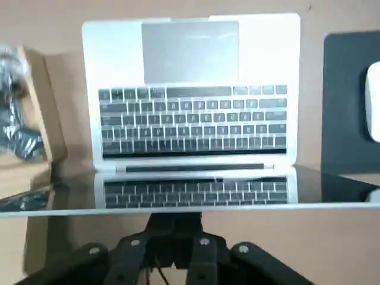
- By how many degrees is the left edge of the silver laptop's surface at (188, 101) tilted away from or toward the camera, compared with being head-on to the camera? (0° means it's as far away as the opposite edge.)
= 2° away from the camera.
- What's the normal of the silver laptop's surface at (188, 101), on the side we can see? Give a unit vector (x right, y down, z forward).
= [-0.02, 0.13, -0.99]
